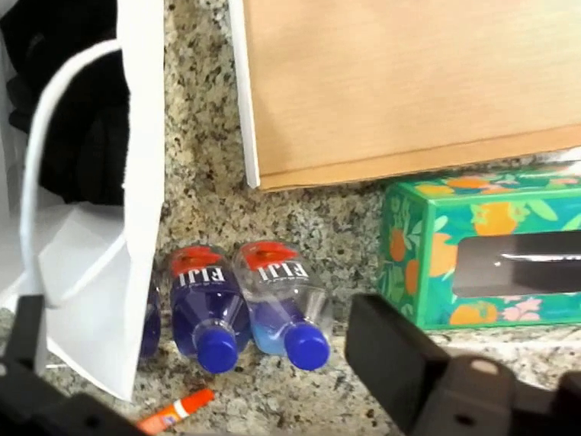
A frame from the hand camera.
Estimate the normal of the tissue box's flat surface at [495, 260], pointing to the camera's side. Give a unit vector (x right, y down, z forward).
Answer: x=0.22, y=0.27, z=-0.94
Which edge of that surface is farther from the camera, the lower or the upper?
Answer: Lower
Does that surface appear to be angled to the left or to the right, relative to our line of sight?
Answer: Right
